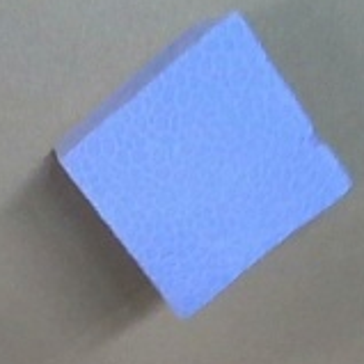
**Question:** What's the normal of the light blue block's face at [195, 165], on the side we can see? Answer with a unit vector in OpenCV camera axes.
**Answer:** x=0.16, y=0.09, z=-0.98

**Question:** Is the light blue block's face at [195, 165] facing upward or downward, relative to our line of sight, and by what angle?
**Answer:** 4° down

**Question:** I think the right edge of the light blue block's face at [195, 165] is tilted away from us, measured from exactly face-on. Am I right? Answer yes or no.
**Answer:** Yes

